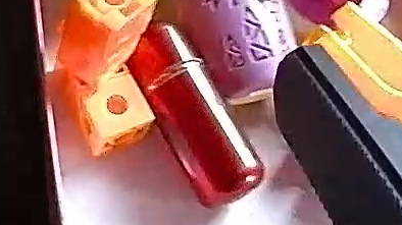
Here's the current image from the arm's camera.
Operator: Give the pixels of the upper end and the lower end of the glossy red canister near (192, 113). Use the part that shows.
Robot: (145, 28) and (238, 198)
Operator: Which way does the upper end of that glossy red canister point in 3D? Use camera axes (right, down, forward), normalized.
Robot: (-0.48, -0.86, 0.19)
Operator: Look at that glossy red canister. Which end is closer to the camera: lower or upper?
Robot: lower
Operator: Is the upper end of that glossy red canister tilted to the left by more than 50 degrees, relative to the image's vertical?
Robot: no
